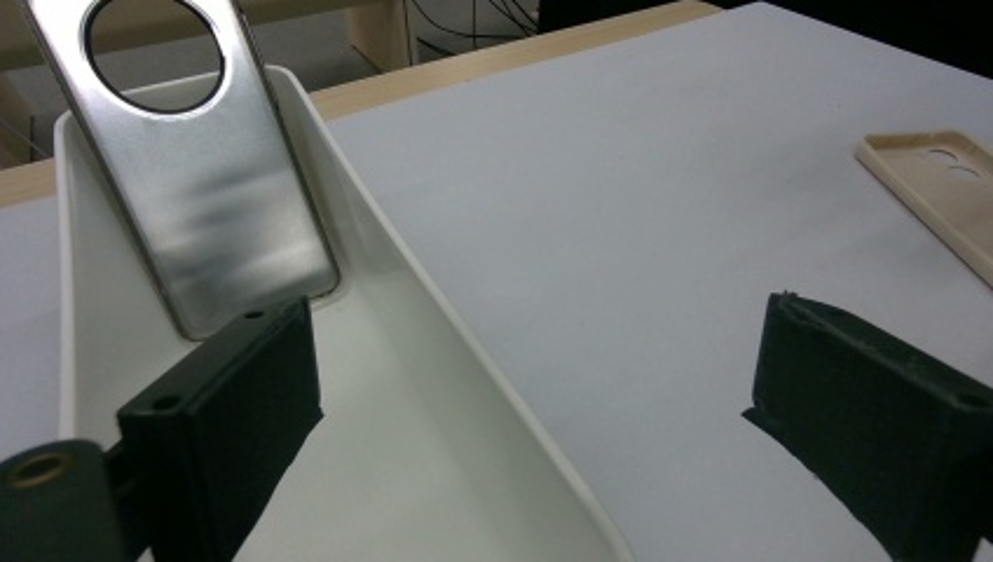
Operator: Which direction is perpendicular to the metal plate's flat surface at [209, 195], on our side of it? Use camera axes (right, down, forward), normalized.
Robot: x=0.45, y=0.10, z=-0.89
